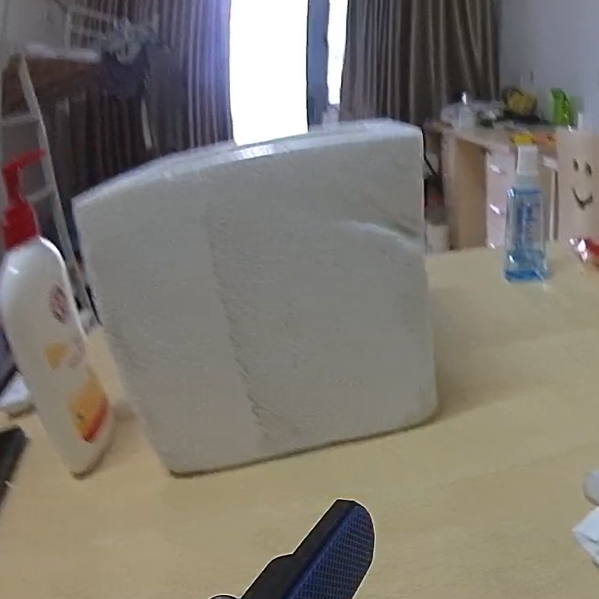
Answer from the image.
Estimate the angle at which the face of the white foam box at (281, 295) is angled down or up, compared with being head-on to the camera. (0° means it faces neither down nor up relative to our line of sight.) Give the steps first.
Normal (right, down, forward): (-0.02, 0.38, -0.93)
Result: 22° down
